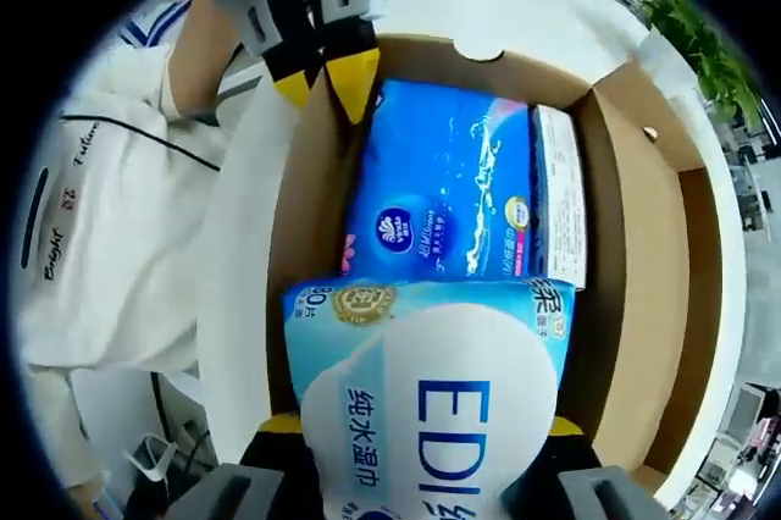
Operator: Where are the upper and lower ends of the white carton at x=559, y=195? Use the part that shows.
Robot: x=547, y=105 and x=558, y=286
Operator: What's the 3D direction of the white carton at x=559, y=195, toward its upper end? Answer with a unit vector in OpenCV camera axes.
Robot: [0.11, -0.99, 0.11]
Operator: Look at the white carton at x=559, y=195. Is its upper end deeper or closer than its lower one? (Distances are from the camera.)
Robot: deeper
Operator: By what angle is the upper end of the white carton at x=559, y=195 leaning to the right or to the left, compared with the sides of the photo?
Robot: left by 3 degrees
